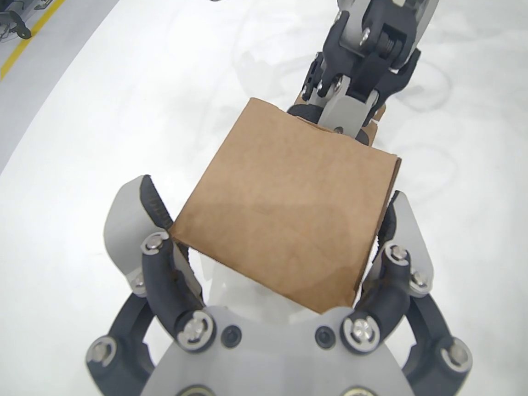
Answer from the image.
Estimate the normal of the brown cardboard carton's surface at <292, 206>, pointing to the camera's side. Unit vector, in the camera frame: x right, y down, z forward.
(-0.06, -0.31, -0.95)
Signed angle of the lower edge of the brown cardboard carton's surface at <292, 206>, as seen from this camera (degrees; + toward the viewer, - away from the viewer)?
16
